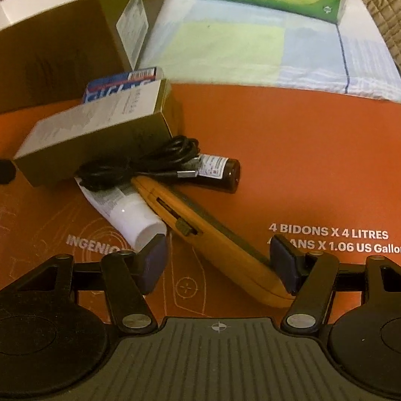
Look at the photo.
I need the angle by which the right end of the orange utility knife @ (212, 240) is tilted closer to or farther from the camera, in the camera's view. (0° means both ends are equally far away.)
Closer to the camera by 26 degrees
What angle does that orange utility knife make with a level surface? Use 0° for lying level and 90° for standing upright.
6 degrees
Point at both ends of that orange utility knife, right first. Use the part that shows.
(291, 304) and (137, 172)
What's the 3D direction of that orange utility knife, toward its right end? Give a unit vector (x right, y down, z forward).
x=0.68, y=0.54, z=-0.50
